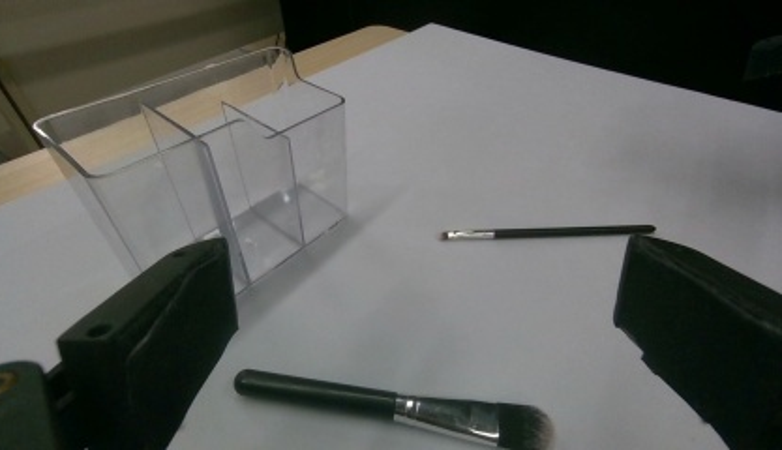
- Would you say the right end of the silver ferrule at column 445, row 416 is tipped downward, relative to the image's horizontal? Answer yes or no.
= Yes.
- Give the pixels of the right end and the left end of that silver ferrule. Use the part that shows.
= column 498, row 424 and column 395, row 408
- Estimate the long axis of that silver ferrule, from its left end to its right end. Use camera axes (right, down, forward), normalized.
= [0.99, 0.12, -0.07]
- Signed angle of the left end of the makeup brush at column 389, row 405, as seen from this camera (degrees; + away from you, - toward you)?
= 0
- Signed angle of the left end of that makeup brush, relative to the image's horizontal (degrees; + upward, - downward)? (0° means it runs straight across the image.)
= 9
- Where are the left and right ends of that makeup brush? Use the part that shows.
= column 235, row 379 and column 552, row 431
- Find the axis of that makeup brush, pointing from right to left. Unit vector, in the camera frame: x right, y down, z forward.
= [-0.99, -0.13, 0.06]
